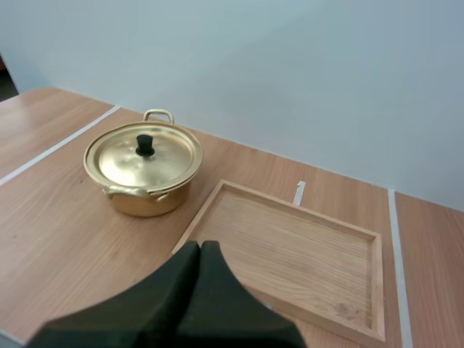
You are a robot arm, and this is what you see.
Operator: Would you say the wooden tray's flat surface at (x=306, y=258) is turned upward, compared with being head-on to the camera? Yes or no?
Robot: Yes.
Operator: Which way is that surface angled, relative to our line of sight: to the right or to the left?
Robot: To the right.
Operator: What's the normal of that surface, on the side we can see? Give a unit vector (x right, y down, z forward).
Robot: x=0.10, y=-0.75, z=-0.65
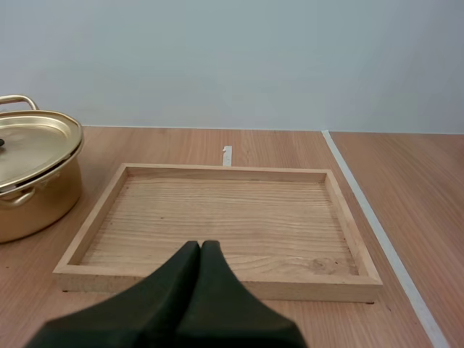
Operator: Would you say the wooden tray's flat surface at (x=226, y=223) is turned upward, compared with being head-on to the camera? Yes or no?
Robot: Yes.
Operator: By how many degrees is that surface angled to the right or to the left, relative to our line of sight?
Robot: 0°.
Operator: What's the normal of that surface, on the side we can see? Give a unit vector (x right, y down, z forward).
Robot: x=0.01, y=-0.81, z=-0.58
